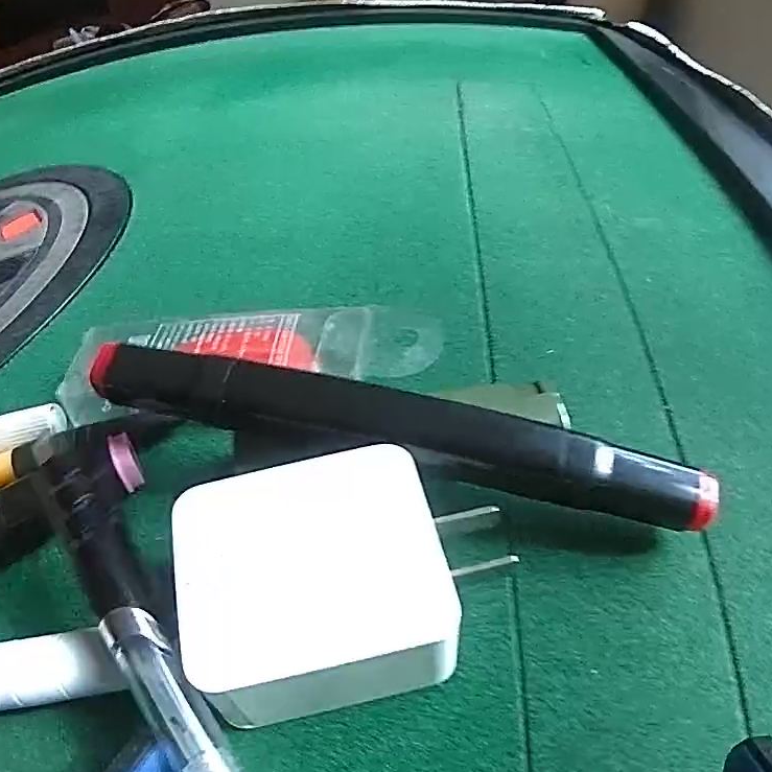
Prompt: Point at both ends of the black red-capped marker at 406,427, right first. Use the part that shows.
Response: 717,512 and 93,360

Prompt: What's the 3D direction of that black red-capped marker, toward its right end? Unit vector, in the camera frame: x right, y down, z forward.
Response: x=0.97, y=0.24, z=-0.07

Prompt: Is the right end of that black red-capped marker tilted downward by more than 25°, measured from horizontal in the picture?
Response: No.

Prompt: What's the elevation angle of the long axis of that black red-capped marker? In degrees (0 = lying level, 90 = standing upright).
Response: 9°.

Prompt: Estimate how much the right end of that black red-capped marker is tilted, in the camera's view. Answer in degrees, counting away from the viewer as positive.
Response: -2

